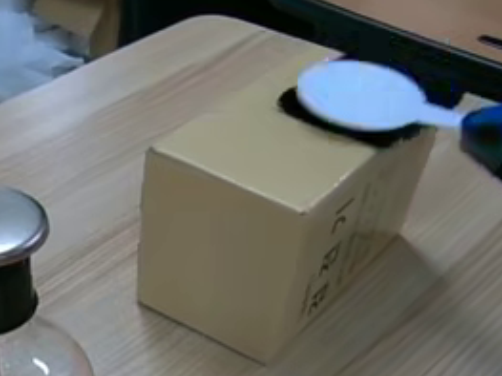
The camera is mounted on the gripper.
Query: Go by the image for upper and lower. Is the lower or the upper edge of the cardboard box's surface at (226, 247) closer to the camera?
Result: the upper edge
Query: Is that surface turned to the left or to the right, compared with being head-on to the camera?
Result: to the left
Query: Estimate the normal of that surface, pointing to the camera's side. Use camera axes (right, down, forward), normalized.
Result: (-0.48, 0.34, -0.81)
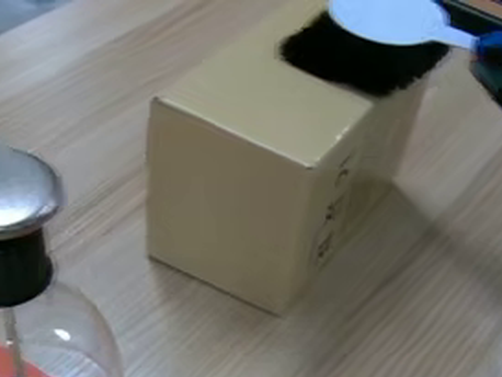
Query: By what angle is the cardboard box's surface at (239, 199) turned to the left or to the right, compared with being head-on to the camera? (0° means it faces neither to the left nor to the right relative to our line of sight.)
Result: 31 degrees to the left
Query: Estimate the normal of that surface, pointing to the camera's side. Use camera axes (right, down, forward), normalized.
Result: (-0.46, 0.41, -0.79)
